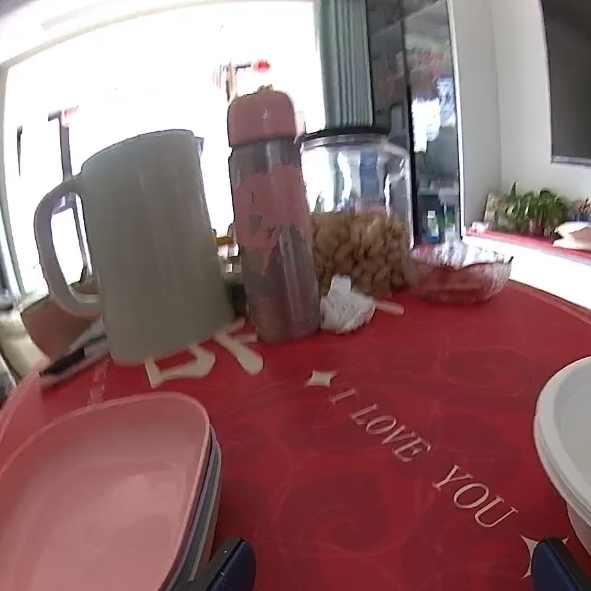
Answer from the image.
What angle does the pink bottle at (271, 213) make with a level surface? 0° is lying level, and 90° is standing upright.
87 degrees

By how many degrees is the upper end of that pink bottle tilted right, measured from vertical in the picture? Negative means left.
-5

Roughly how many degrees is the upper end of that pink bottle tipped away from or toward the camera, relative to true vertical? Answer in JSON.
{"direction": "away", "degrees": 3}

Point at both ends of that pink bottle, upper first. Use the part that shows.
(264, 89) and (287, 339)

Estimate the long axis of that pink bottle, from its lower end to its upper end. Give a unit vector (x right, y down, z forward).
(-0.13, -0.97, -0.20)

